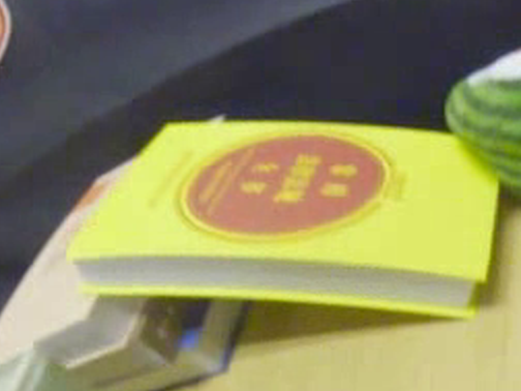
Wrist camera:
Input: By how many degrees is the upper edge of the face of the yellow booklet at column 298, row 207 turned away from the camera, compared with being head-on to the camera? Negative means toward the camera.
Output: 51
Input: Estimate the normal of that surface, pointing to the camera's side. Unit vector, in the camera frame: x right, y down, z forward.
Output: [-0.07, -0.79, -0.61]
